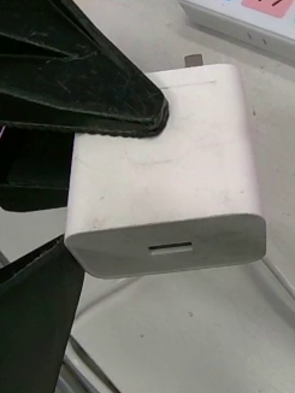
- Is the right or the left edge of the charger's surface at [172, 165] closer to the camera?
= right
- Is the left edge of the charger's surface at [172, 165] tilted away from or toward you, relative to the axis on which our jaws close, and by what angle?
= away by 8°
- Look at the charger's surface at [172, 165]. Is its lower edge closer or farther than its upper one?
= closer
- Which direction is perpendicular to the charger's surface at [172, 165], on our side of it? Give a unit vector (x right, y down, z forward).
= (-0.25, -0.48, -0.84)
